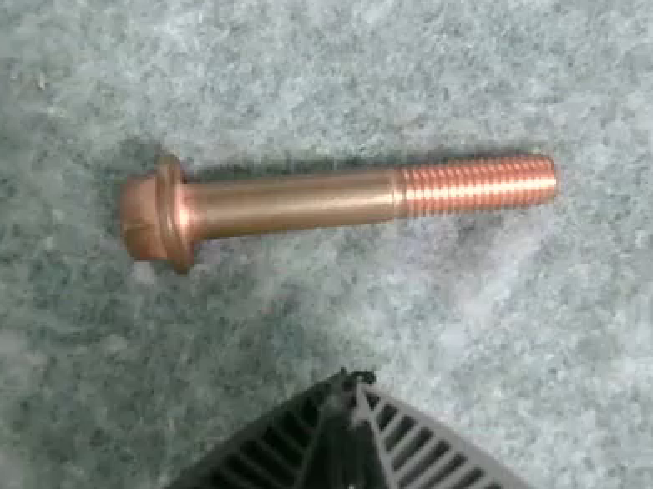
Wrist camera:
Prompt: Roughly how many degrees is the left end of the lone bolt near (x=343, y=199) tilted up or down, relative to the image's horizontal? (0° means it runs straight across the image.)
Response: down by 7°

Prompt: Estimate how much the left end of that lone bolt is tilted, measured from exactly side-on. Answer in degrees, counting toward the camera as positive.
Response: 3

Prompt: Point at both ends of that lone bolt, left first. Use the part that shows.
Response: (x=119, y=224) and (x=558, y=174)

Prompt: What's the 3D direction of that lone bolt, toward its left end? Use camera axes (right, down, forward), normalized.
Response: x=-0.99, y=0.12, z=-0.02

